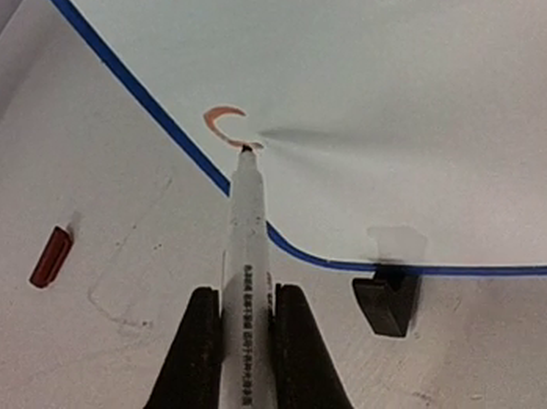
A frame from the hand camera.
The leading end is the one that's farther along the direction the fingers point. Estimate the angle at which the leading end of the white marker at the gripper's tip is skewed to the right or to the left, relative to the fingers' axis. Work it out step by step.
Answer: Ends: upper (248, 148); lower (246, 408)
Axis, lower to upper (right, down, forward): (-0.04, -0.61, 0.79)
Fingers: (-0.04, -0.70, 0.72)
Result: 0 degrees.
